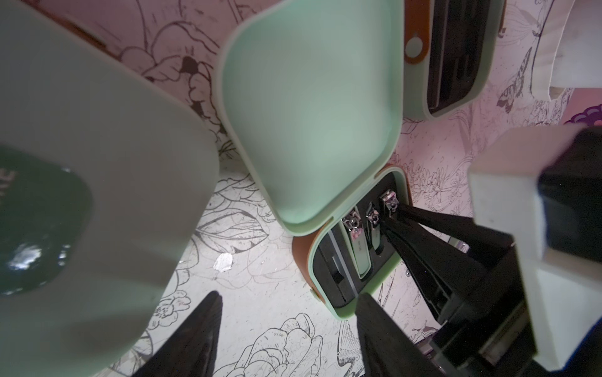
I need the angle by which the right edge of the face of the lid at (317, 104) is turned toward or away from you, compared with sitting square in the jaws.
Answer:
away by 25°
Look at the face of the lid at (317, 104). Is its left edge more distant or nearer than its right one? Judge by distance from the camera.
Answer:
nearer
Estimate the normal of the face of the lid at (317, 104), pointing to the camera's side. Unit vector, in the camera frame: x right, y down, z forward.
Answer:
(0.46, 0.31, -0.83)
